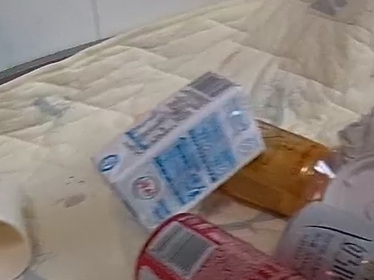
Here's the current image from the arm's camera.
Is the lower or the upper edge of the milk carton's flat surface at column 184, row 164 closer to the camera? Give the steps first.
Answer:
Normal (right, down, forward): [0.53, 0.40, -0.75]
Result: The upper edge
